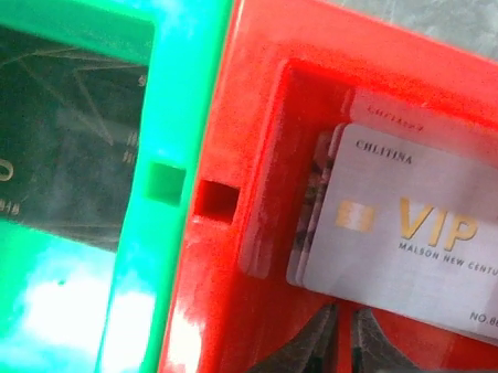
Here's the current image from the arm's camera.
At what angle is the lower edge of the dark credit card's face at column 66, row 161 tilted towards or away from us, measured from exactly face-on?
4 deg away
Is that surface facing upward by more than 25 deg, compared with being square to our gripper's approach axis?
yes
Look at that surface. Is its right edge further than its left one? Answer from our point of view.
no
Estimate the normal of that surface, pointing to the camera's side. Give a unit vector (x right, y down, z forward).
x=-0.19, y=0.08, z=-0.98
